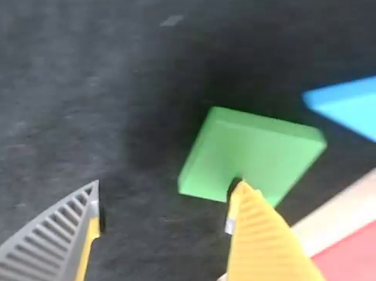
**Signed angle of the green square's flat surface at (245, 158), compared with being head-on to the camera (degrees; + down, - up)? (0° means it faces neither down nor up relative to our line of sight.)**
44

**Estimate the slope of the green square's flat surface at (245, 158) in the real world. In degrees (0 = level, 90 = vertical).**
2°

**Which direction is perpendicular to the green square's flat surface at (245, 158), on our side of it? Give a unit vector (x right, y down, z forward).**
(0.02, 0.65, -0.76)

